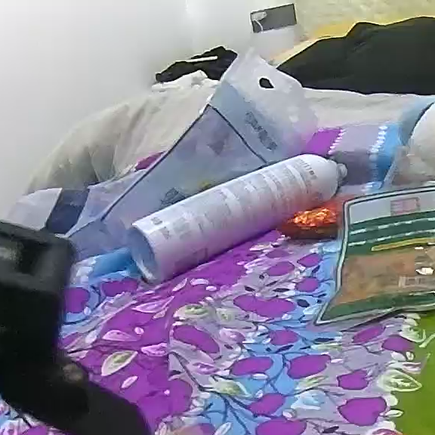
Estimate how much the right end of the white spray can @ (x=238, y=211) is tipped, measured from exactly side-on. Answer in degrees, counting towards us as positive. -31
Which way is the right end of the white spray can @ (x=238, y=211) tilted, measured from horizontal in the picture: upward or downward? Up.
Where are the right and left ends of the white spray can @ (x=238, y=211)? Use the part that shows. (x=344, y=167) and (x=135, y=263)
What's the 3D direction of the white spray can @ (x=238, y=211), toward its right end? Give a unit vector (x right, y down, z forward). (0.81, -0.37, 0.46)
